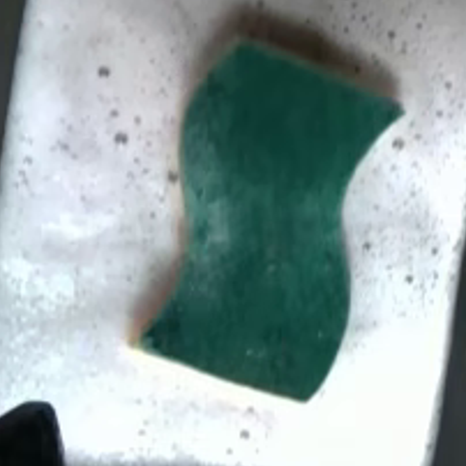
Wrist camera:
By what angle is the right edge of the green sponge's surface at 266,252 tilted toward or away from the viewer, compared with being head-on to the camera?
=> 6 degrees away from the viewer
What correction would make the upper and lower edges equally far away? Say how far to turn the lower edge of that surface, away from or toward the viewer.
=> turn it 8 degrees toward the viewer
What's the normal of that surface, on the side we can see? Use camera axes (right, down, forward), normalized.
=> [0.06, 0.12, -0.99]
